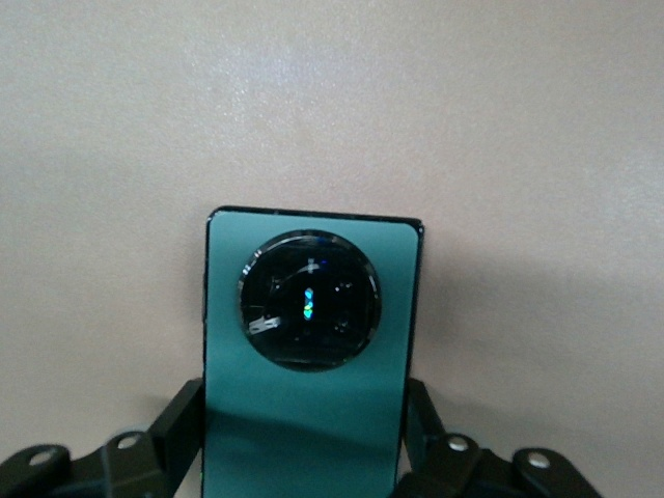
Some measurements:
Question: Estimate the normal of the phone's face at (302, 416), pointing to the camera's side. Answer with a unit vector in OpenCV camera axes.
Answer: (-0.02, 0.11, -0.99)

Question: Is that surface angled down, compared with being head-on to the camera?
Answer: Yes.

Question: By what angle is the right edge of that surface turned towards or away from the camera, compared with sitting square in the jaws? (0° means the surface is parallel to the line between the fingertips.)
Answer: 1° towards.

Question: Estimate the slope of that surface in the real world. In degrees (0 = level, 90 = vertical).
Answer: 1°.

